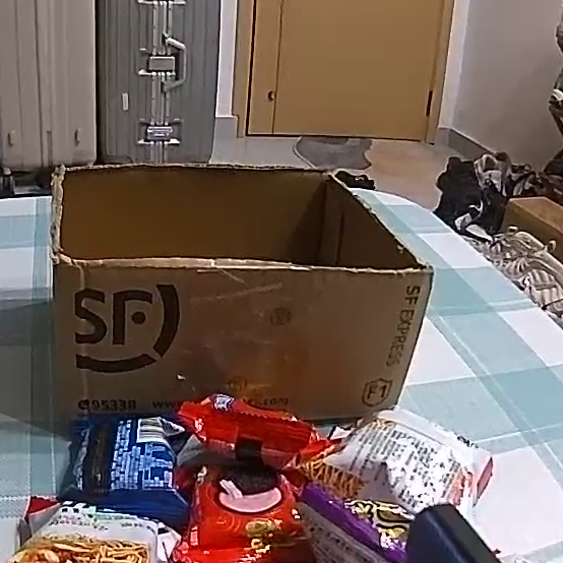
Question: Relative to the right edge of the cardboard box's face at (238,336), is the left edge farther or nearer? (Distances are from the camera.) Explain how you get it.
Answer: Normal (right, down, forward): [0.23, 0.48, -0.85]
Result: nearer

